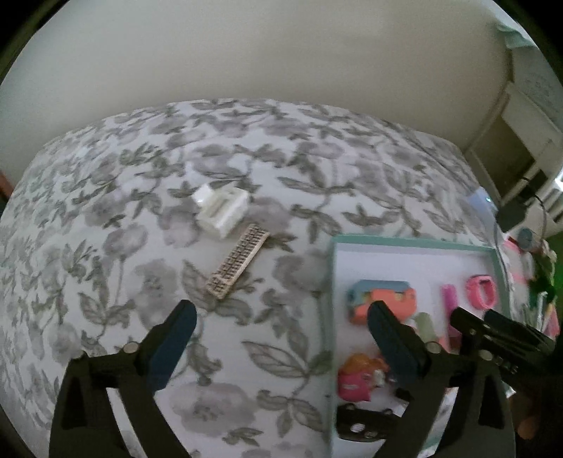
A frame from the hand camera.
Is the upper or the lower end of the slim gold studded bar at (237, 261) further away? Upper
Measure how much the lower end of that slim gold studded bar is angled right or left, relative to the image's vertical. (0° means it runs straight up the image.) 36° left
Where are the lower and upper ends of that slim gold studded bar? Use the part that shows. (212, 295) and (262, 227)
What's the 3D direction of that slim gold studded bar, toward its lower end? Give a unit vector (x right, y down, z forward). x=-0.50, y=0.72, z=-0.47
